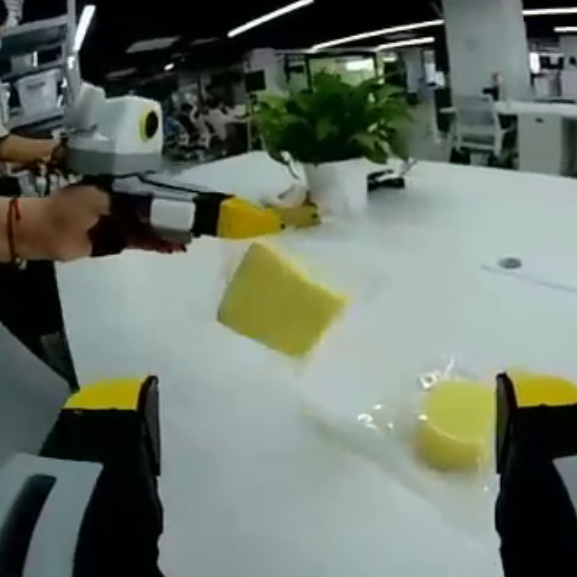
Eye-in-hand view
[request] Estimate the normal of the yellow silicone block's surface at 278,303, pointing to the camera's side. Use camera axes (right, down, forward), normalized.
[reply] (-0.08, 0.12, -0.99)
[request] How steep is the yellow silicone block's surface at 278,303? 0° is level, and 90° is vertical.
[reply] 67 degrees
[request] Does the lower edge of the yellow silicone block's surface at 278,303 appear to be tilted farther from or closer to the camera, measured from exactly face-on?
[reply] farther from the camera
